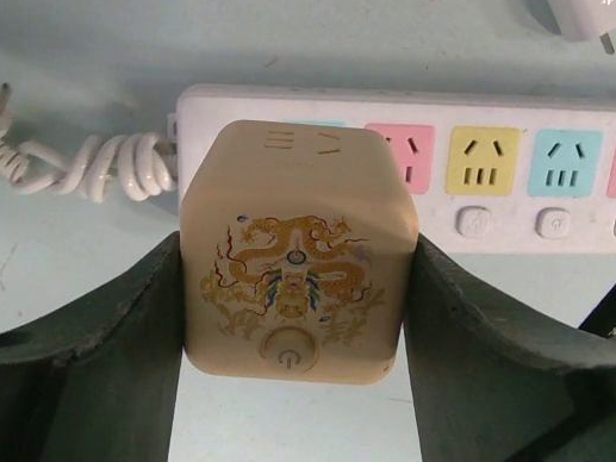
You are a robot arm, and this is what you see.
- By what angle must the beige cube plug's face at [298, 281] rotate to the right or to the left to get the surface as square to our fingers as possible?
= Turn it 1° to the right.
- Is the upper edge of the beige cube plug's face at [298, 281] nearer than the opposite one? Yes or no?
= Yes.
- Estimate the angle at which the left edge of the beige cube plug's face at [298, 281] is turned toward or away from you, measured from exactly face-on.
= 2° away from me.
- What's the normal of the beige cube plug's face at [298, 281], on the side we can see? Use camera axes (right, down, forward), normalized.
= (-0.02, 0.38, -0.92)
